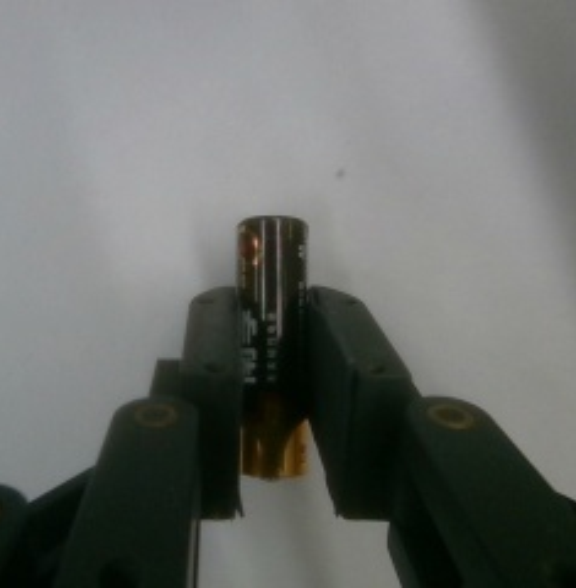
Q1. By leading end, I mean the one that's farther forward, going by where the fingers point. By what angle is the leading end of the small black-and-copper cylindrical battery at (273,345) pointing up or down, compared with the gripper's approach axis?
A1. 67° up

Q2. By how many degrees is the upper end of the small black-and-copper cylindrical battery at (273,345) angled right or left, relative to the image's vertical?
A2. 1° left

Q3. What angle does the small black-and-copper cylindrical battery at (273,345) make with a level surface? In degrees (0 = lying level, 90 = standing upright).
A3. 4°

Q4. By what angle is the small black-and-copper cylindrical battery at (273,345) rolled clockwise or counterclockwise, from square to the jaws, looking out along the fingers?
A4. 0°

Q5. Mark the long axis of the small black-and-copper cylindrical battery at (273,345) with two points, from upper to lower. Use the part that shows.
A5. (272,216) and (274,479)

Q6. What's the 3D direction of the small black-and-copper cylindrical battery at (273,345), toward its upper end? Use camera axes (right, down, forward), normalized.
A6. x=-0.01, y=-1.00, z=0.08

